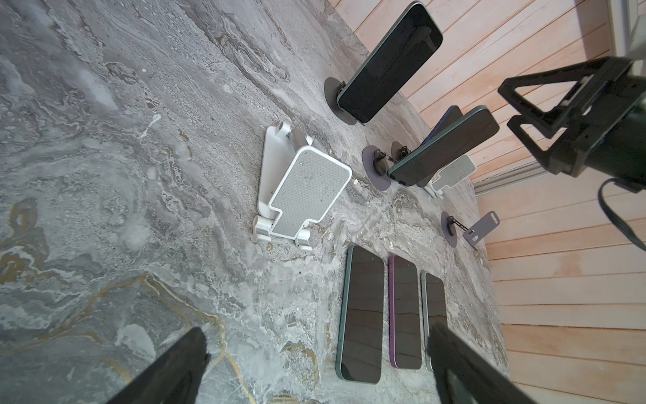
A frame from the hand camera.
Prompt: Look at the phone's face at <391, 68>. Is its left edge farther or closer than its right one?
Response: closer

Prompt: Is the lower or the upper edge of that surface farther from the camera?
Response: the lower edge

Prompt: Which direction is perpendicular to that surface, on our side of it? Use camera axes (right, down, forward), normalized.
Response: x=0.15, y=0.79, z=-0.60

